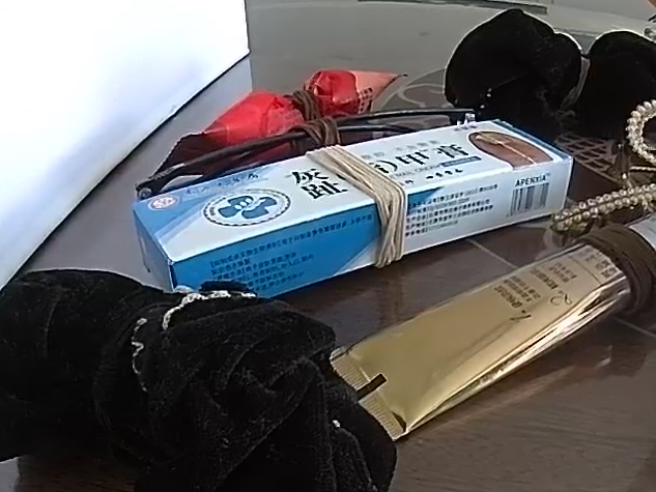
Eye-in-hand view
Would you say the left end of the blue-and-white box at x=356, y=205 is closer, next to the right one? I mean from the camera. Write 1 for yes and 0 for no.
1
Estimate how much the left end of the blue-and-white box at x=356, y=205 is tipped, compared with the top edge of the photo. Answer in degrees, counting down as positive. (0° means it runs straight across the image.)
14
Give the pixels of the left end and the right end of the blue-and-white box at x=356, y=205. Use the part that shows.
x=145, y=268 and x=572, y=160
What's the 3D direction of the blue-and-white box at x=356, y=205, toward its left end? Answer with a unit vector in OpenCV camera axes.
(-0.87, 0.25, -0.43)
